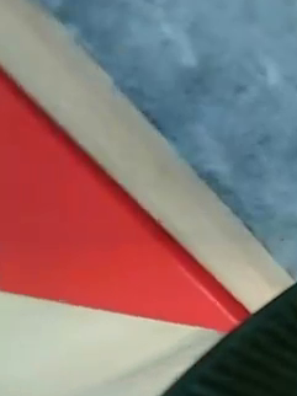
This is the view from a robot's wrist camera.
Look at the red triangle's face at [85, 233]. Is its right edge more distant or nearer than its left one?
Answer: nearer
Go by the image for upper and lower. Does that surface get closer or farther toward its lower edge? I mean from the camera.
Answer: farther
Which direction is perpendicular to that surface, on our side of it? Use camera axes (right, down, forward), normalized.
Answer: [-0.34, 0.53, -0.78]
